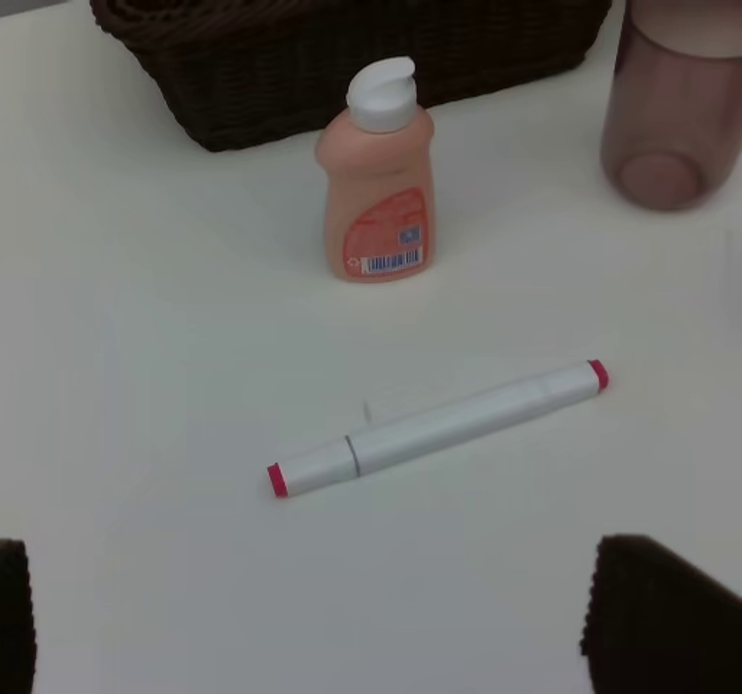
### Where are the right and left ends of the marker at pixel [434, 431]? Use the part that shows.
[607, 374] and [271, 484]

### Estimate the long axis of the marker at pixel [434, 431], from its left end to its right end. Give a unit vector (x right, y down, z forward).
x=0.93, y=-0.30, z=0.21

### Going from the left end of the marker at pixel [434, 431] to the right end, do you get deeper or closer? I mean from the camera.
Deeper

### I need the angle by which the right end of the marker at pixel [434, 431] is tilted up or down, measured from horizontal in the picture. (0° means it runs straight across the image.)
Up by 18°

